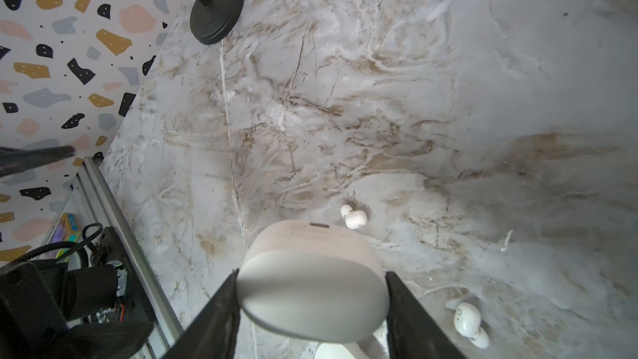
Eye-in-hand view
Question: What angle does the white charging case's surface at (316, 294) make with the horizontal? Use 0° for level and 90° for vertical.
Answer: 33°.

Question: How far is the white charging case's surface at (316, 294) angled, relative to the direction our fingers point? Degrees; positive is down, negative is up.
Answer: -14

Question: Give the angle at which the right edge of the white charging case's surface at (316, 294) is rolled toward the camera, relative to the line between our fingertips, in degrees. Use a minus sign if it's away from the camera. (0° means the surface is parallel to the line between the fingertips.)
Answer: 4

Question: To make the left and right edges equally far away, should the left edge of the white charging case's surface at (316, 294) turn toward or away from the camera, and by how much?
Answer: Turn it 4° toward the camera.

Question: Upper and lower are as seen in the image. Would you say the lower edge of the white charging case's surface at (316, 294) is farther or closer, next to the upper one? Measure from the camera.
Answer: Farther.

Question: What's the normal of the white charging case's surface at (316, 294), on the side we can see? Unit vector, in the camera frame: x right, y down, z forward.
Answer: [-0.04, 0.31, -0.95]

